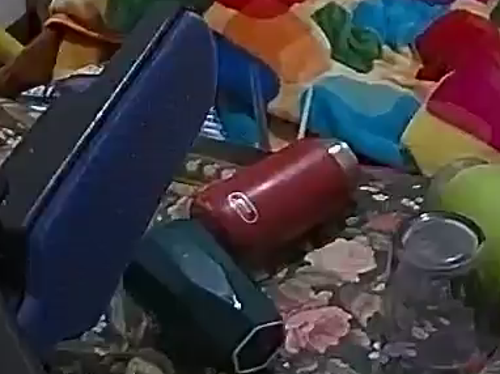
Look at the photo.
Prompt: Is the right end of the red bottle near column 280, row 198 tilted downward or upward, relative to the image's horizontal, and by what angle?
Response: Upward by 27 deg.

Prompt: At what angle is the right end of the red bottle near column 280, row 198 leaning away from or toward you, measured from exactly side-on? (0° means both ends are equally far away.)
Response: Away from me by 27 deg.

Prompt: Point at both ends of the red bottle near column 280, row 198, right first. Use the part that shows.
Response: column 356, row 158 and column 203, row 236

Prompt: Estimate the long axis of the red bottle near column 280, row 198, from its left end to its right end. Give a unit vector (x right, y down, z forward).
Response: [0.80, -0.42, 0.42]

